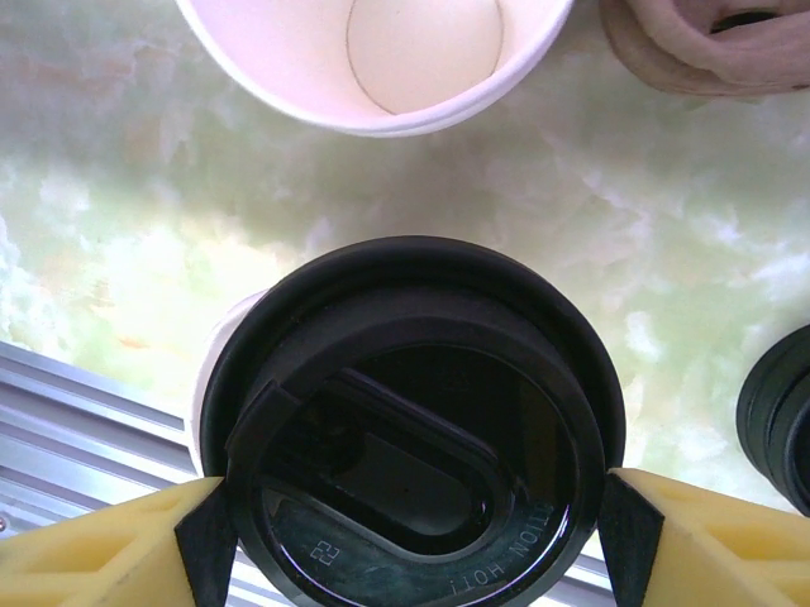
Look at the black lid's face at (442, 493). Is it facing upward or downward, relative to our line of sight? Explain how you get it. Normal (right, down, forward): x=0.04, y=0.25, z=-0.97
Result: Downward
